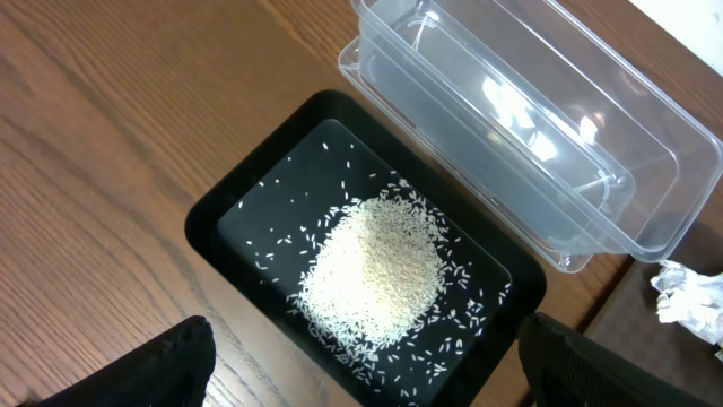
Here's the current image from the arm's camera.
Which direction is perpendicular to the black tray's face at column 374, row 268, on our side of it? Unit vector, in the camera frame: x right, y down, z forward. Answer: [0.12, -0.23, -0.97]
